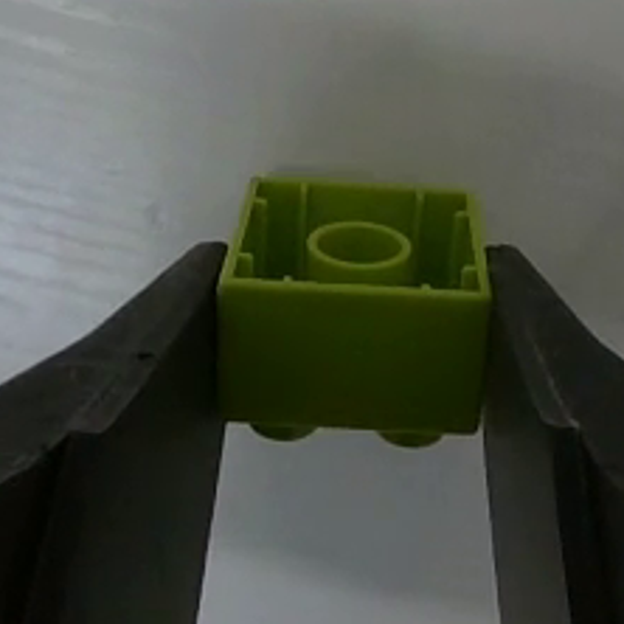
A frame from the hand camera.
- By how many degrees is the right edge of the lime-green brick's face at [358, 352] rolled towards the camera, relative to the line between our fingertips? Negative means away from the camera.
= 0
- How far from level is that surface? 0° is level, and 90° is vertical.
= 5°
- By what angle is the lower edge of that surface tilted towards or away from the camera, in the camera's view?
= Away by 31°
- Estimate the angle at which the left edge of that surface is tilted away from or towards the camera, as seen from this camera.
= Away by 3°
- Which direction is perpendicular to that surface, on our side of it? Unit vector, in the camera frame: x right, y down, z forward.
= (-0.09, 0.49, -0.87)
